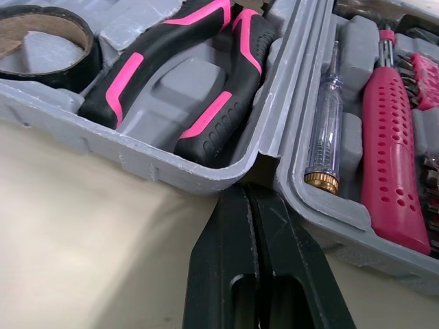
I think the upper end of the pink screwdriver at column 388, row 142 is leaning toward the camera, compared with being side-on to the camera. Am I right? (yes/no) No.
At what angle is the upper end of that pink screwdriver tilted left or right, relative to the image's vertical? 4° left.
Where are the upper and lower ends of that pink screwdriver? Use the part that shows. column 380, row 30 and column 396, row 252
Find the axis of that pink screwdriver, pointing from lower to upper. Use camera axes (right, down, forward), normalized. x=0.31, y=-0.77, z=0.56
